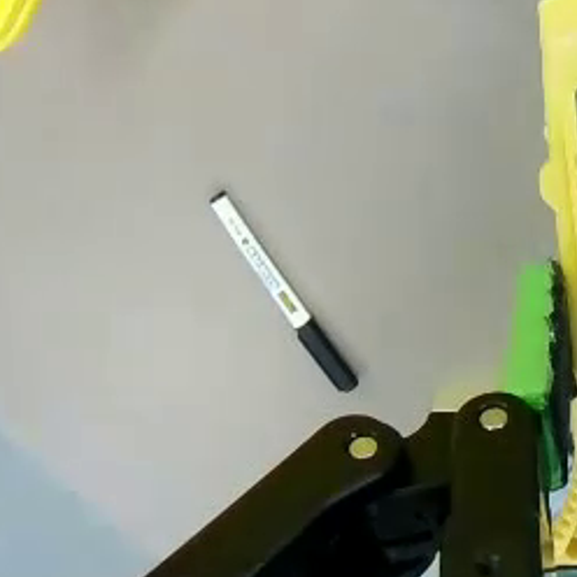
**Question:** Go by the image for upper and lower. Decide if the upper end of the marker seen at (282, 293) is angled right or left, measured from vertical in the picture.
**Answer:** Left

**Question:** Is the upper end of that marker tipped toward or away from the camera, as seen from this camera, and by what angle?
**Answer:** Toward the camera by 11°

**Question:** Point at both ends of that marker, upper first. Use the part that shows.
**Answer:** (216, 195) and (352, 389)

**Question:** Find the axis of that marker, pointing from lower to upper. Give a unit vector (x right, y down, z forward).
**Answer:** (-0.56, -0.81, -0.19)

